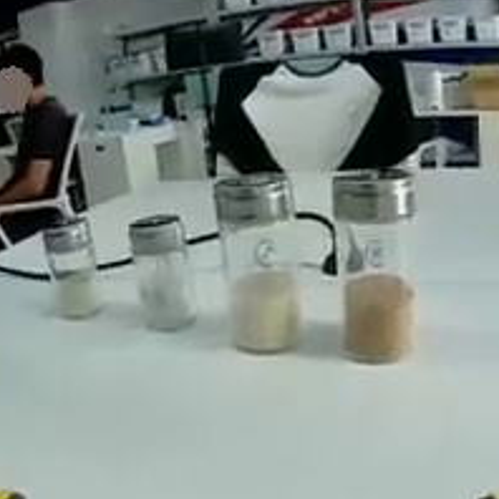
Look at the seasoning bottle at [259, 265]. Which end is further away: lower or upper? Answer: Lower.
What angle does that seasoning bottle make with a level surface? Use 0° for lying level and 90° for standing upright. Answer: 89°.
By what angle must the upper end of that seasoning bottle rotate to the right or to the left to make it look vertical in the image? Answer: Turn it 6° right.
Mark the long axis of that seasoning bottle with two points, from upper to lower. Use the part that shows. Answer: [250, 177] and [268, 353]
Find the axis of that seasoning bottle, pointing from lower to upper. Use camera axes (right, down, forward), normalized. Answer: x=-0.10, y=-0.96, z=-0.27
